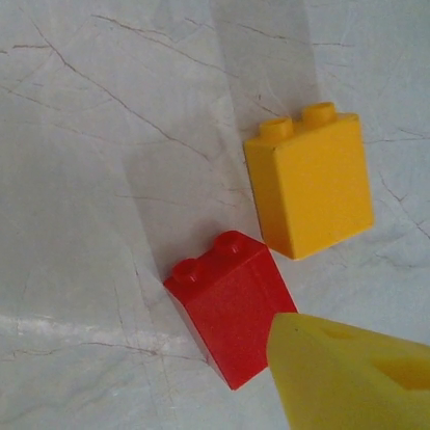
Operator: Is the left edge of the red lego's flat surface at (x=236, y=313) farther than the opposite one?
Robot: no
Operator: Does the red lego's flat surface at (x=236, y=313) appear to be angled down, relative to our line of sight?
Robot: yes
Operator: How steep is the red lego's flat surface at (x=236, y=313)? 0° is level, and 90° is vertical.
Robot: 1 degree
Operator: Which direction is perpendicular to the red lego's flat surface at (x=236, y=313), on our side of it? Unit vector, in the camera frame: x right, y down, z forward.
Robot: (0.50, 0.23, -0.83)
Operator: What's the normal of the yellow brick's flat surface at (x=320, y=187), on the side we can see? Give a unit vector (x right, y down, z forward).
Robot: (0.51, 0.23, -0.83)
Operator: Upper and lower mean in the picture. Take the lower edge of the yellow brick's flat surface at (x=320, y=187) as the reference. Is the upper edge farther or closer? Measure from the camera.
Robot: closer
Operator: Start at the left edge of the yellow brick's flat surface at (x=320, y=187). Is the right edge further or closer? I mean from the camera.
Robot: further
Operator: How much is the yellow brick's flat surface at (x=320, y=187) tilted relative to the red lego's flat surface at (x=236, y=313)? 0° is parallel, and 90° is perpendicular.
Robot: 1 degree
